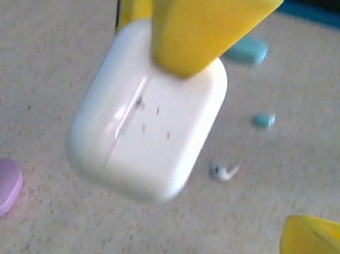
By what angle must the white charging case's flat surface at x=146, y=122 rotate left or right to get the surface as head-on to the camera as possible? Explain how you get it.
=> Normal (right, down, forward): (0.27, 0.05, -0.96)
Result: Turn it left by 12 degrees.
